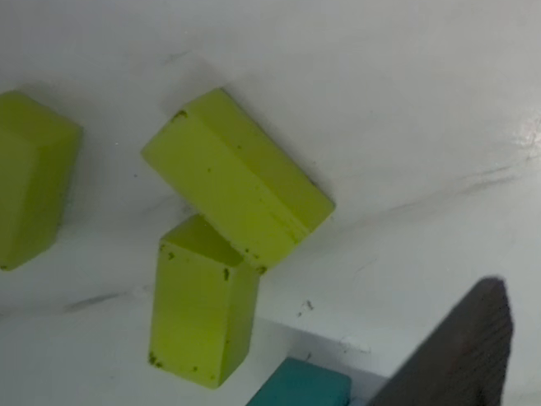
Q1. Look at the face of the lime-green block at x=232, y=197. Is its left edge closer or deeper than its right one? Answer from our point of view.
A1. Deeper.

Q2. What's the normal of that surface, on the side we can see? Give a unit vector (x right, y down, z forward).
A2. (-0.59, 0.49, -0.64)

